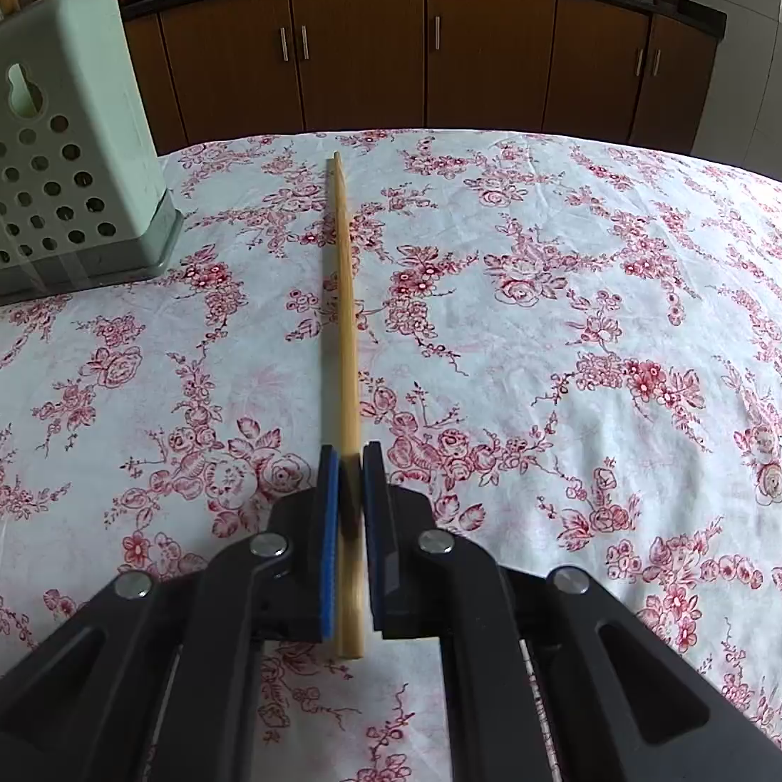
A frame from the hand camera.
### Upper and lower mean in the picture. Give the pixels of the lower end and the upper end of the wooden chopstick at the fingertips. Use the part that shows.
(356, 658) and (341, 152)

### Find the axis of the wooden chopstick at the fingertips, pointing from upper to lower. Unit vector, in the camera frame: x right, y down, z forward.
x=0.08, y=0.82, z=-0.56

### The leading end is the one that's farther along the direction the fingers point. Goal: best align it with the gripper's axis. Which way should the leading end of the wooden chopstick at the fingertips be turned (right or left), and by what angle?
Turn it right by 2 deg

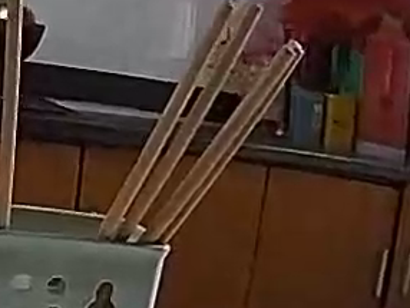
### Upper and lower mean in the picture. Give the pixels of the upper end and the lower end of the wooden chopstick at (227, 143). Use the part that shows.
(298, 44) and (153, 242)

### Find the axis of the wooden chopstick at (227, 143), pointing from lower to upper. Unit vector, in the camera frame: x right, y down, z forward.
x=0.60, y=-0.78, z=-0.17

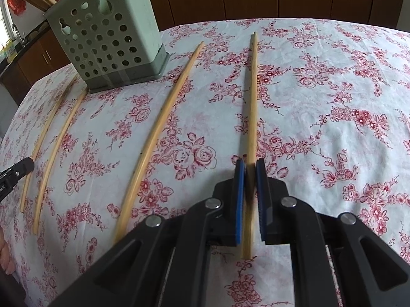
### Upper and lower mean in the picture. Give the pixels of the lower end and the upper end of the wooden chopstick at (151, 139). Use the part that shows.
(117, 243) and (204, 42)

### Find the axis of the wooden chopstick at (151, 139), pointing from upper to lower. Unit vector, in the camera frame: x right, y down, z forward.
x=-0.25, y=0.87, z=-0.43

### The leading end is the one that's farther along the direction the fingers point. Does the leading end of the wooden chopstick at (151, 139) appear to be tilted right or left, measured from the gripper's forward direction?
Right

